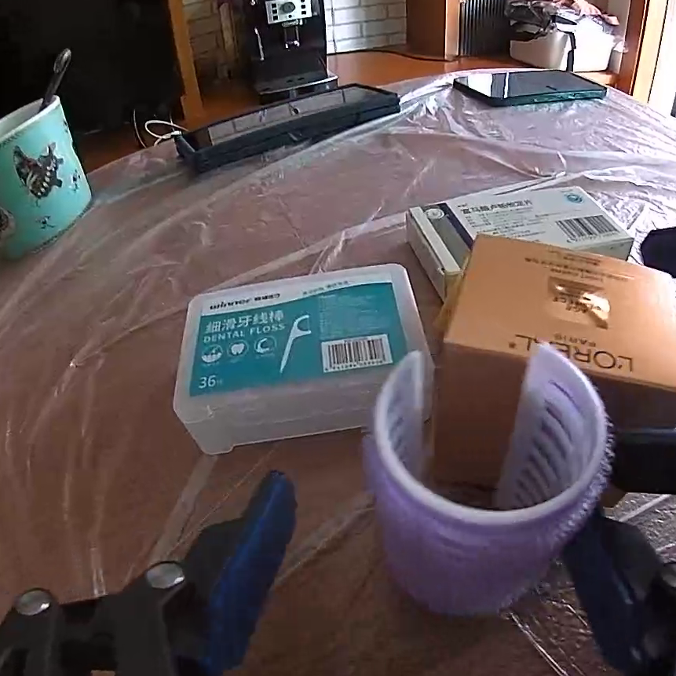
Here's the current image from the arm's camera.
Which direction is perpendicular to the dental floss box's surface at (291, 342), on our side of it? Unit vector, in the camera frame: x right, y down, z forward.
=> x=-0.11, y=-0.67, z=-0.73
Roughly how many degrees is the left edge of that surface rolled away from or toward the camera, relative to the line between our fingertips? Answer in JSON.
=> {"direction": "none", "degrees": 0}
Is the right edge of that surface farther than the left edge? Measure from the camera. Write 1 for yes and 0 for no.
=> 0
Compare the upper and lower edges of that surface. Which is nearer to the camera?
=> The lower edge.
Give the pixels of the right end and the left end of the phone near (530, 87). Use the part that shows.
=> (607, 88) and (453, 91)
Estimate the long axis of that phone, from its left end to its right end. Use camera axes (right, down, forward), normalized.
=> x=0.96, y=-0.26, z=0.07
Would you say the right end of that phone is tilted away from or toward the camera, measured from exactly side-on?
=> Away.
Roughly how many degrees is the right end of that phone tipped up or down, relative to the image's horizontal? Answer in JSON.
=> {"direction": "up", "degrees": 1}
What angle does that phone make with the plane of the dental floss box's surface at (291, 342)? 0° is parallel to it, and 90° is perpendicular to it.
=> 1 degree.
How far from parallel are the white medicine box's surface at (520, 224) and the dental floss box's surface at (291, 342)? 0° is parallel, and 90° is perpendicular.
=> 2 degrees.
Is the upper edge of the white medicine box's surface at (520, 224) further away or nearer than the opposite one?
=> Further away.
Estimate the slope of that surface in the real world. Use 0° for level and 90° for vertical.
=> 1 degree.
